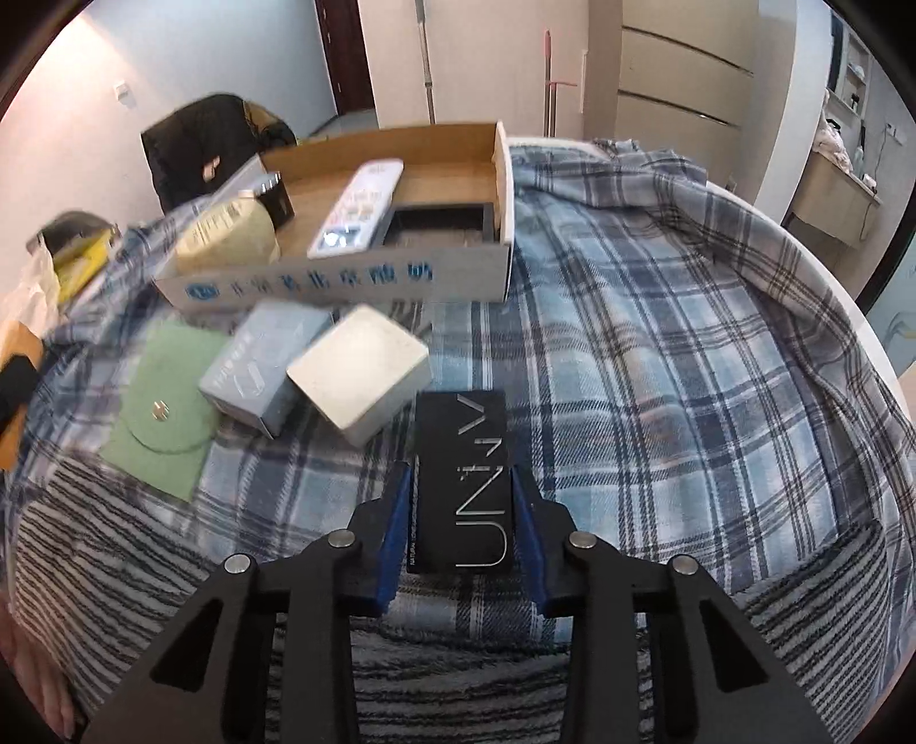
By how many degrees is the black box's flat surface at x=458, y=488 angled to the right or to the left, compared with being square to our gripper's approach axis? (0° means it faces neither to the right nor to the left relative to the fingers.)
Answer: 7 degrees left.
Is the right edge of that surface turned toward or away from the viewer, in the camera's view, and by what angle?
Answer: 5 degrees toward.
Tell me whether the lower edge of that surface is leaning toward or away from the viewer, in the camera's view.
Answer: Toward.
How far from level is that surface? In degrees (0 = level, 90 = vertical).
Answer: 4 degrees.
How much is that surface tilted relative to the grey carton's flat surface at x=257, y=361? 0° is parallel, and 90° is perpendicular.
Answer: 6 degrees.
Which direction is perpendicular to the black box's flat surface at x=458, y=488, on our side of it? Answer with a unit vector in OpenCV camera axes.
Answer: (-0.08, -0.52, -0.85)
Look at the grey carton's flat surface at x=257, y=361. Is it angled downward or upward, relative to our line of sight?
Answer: Up.
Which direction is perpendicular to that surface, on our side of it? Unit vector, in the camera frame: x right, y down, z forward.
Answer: (0.01, -0.57, -0.82)
